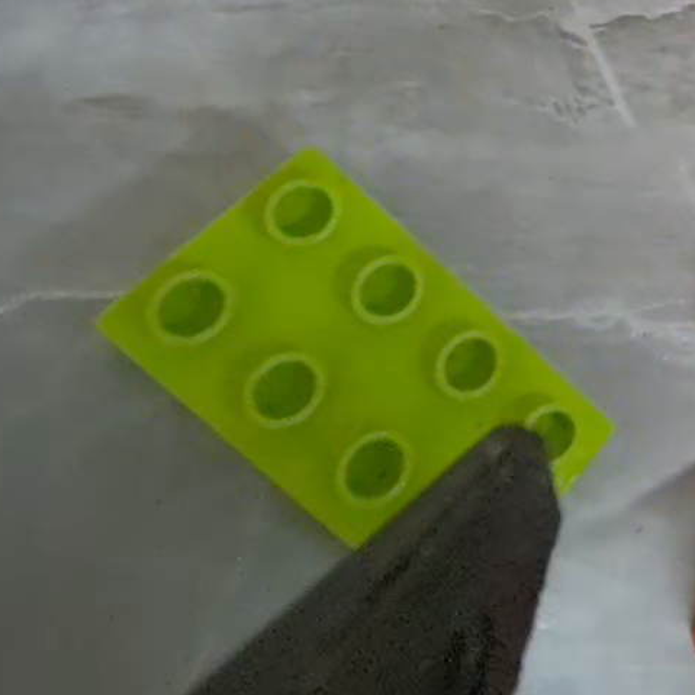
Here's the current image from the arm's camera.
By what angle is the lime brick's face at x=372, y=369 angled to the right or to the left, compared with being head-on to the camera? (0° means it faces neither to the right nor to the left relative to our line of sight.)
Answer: Right by 3°
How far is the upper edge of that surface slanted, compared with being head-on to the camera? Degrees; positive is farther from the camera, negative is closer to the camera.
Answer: 5
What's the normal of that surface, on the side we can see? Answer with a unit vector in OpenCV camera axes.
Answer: (0.03, -0.11, -0.99)
